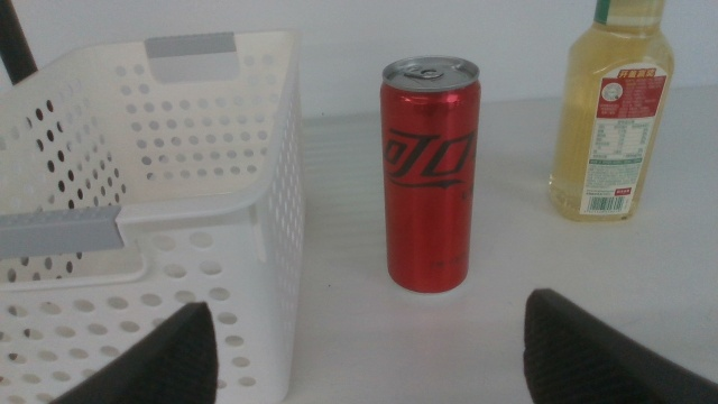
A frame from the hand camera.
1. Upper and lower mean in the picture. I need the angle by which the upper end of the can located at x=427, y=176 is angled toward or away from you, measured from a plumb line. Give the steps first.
Ends: upper x=420, y=56; lower x=433, y=292
Axis, lower to upper (right, down, forward): x=-0.12, y=-0.83, z=-0.54
Up: x=-0.09, y=-0.85, z=-0.52
Result: 2° toward
